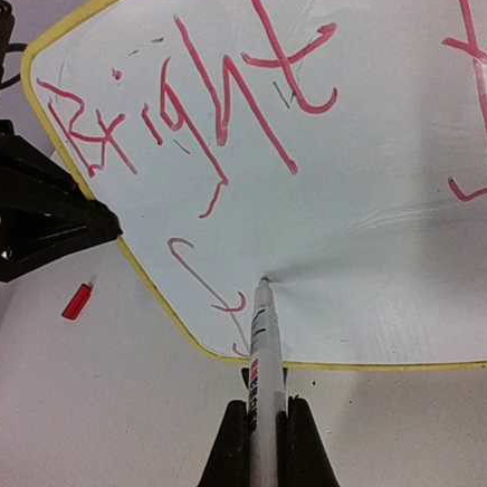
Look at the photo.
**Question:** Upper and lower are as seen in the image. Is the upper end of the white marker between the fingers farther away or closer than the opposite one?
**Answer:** farther away

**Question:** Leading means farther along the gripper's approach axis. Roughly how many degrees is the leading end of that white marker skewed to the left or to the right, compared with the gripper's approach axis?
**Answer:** 1 degree left

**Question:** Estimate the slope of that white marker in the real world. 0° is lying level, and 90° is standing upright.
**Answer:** 40 degrees

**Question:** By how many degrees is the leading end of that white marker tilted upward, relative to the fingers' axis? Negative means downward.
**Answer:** -14

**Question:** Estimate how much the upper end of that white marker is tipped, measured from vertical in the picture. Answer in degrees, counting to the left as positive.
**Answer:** 1

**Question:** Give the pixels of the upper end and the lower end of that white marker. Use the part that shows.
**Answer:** (265, 278) and (268, 486)

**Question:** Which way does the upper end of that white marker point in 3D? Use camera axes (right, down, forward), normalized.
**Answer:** [0.05, -0.28, 0.96]

